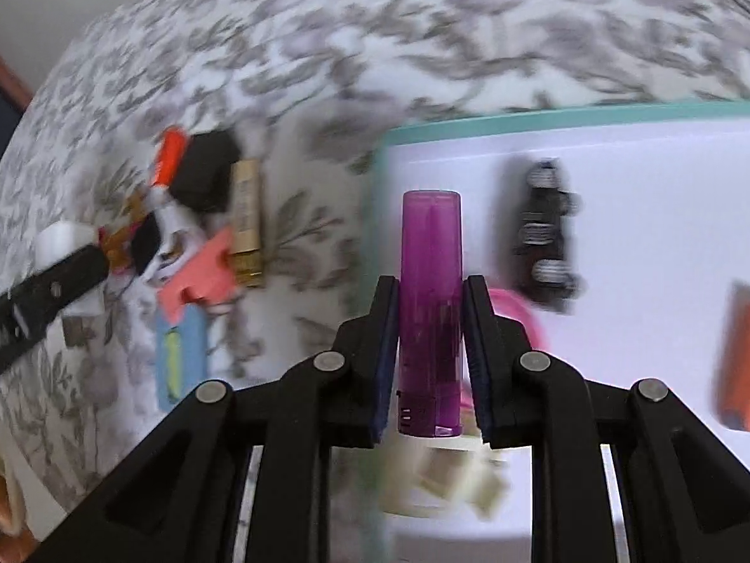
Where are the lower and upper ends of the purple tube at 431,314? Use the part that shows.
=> 430,436 and 431,190
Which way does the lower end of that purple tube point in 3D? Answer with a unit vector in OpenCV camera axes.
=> [-0.04, 0.99, -0.13]
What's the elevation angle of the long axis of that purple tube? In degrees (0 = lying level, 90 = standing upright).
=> 6°
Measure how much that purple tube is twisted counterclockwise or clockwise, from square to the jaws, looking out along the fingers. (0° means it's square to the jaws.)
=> 0°
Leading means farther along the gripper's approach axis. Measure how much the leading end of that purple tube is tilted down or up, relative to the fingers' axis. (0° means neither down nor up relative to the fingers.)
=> up by 53°
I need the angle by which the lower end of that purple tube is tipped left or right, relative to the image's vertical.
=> 0°
